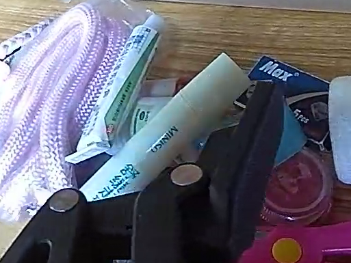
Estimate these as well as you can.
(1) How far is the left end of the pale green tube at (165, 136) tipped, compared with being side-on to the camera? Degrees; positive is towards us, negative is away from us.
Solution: -5
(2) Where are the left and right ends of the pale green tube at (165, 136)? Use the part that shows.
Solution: (91, 204) and (241, 68)
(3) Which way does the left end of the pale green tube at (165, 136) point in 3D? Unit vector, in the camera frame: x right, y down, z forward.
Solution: x=-0.74, y=0.67, z=0.06
